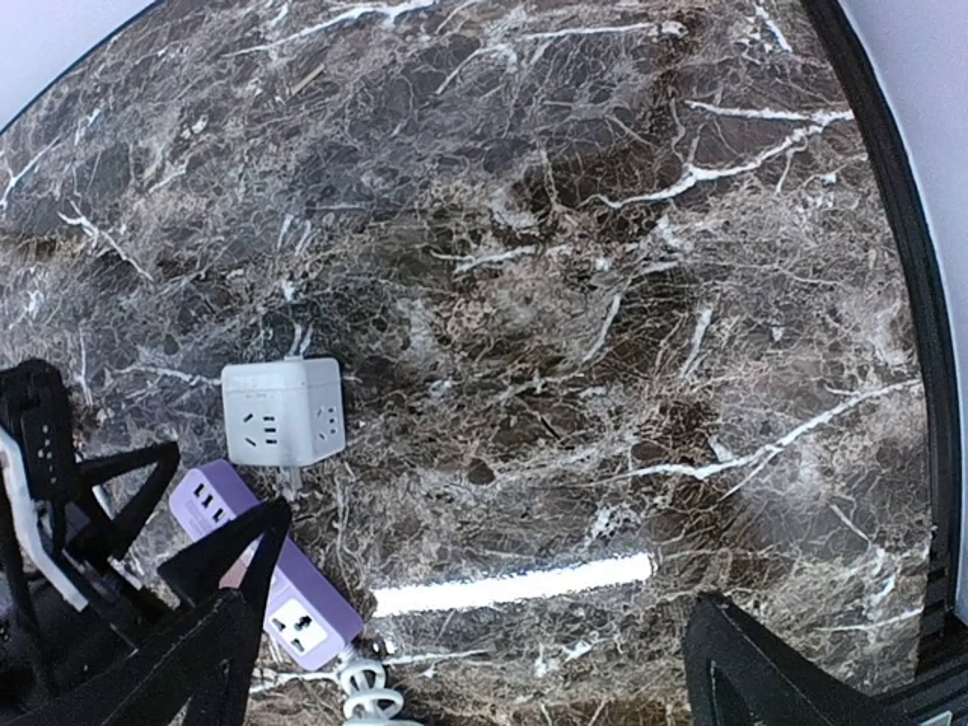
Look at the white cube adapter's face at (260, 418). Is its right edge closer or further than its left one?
closer
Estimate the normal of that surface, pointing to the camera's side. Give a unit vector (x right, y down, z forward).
[-0.18, 0.03, -0.98]
